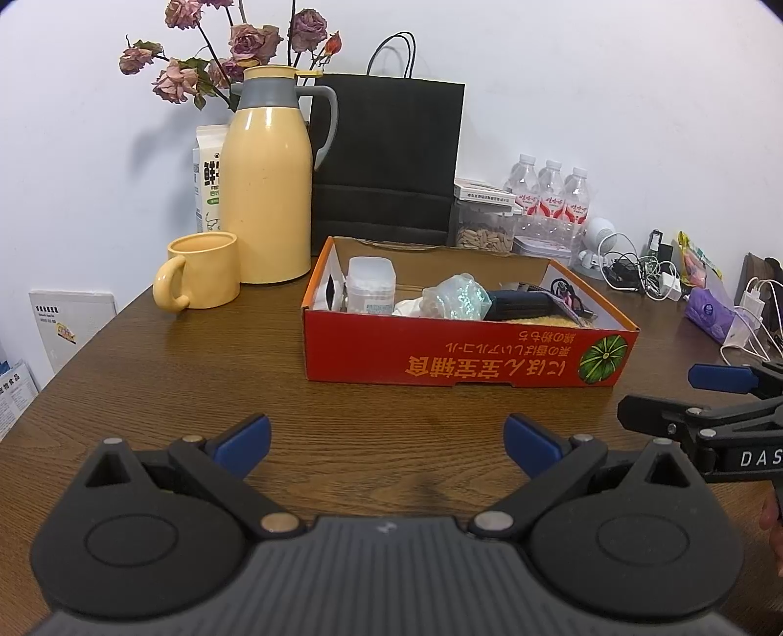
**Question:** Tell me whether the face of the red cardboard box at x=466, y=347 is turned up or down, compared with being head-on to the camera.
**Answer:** Down

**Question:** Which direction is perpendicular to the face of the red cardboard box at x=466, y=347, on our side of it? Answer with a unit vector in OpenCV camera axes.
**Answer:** (0.05, 0.50, -0.87)

